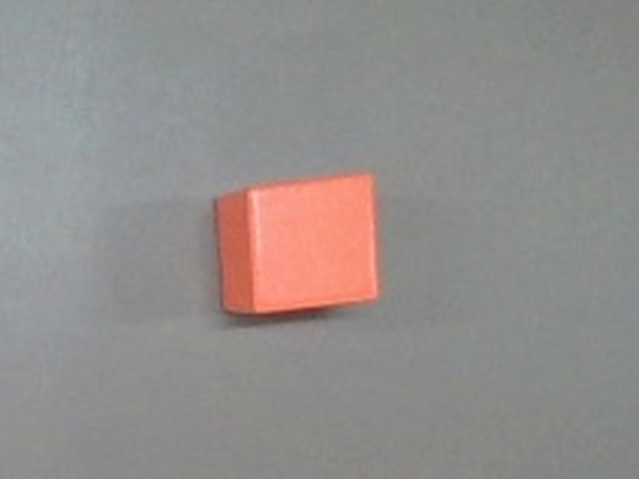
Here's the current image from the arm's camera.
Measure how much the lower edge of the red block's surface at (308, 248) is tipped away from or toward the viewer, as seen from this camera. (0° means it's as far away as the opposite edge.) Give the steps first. Normal (right, down, forward): [0.33, -0.04, -0.94]
Result: 2° toward
